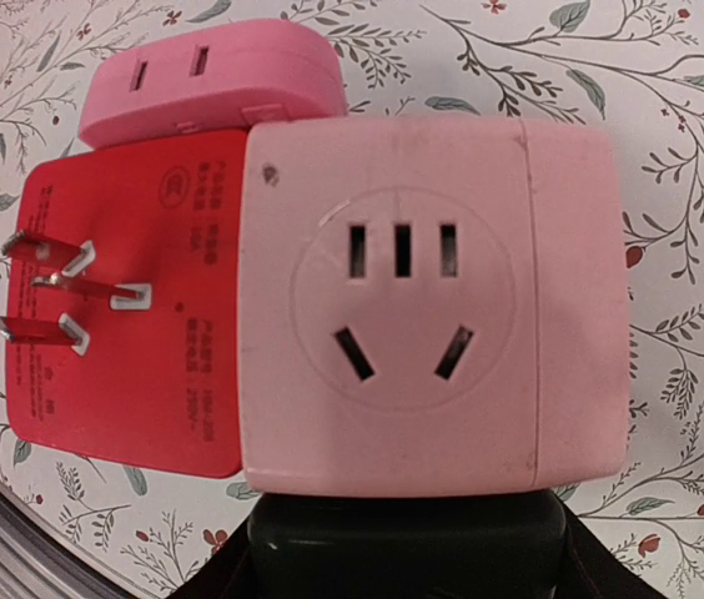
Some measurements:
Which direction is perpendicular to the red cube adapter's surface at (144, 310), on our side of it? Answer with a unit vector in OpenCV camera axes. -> x=-0.11, y=-0.11, z=-0.99
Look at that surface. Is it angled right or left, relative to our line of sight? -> Left.
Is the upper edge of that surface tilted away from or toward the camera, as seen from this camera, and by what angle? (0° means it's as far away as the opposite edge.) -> Away from the camera by 6 degrees.
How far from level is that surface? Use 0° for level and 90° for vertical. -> 5 degrees.
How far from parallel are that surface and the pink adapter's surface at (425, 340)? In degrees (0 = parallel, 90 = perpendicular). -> 2 degrees.
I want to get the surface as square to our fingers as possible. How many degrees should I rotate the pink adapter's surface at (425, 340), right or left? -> Turn it left by 1 degree.
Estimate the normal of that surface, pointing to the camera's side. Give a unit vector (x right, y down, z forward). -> x=-0.11, y=-0.08, z=-0.99
